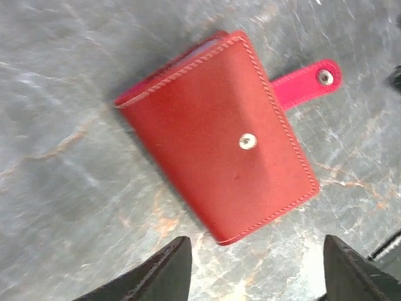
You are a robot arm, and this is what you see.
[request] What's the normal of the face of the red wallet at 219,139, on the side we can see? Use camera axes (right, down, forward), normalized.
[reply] (0.12, 0.31, -0.94)
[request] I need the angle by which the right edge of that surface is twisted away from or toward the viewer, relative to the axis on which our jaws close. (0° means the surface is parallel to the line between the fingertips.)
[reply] away by 15°
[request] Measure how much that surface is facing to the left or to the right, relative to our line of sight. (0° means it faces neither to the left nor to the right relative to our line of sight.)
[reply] right by 10°
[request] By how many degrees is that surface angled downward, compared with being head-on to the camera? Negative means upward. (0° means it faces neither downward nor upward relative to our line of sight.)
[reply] 17
